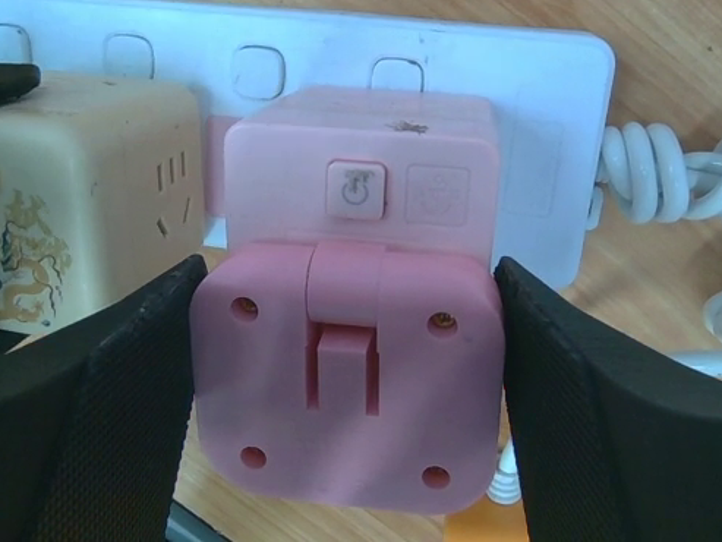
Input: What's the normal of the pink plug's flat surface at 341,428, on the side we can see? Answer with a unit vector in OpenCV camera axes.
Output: [-0.15, 0.36, -0.92]
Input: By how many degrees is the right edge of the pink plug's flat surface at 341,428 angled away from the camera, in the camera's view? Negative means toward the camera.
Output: -12
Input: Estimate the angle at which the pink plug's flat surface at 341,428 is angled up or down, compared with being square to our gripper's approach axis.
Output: up by 36 deg
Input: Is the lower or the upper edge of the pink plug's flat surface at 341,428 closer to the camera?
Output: upper
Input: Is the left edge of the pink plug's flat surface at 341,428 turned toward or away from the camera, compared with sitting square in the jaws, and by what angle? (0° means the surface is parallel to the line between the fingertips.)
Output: away by 7 deg
